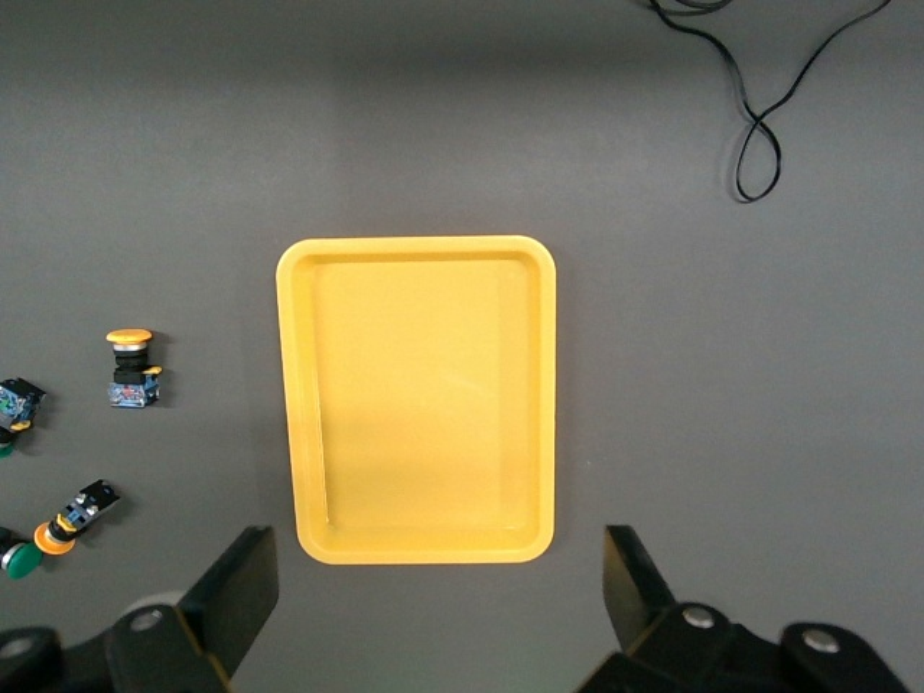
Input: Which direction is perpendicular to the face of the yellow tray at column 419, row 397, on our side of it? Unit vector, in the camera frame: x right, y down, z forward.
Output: [-0.02, 0.18, -0.98]
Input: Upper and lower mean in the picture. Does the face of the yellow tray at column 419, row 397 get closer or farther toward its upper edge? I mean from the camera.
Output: Closer.
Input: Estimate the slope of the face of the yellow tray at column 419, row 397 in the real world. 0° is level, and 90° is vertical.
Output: 0°.
